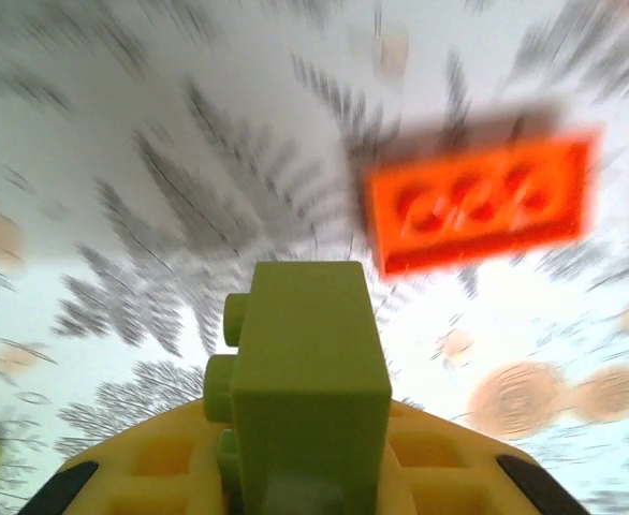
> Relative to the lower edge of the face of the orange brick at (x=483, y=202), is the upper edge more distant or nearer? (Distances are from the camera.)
nearer
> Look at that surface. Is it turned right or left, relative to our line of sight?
right
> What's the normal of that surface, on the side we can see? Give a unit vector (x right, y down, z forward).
(0.15, 0.40, -0.90)
